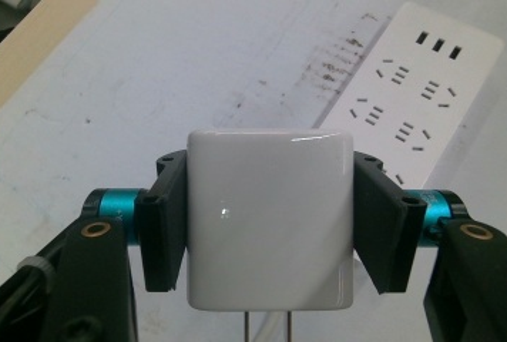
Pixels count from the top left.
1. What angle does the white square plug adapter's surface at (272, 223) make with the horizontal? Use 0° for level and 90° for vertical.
15°
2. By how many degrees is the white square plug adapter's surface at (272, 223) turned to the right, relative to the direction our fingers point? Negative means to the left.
0
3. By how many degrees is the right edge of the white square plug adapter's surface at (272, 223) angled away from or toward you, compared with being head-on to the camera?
away by 6°
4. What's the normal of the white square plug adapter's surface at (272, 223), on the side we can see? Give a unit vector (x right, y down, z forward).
(0.04, -0.03, -1.00)
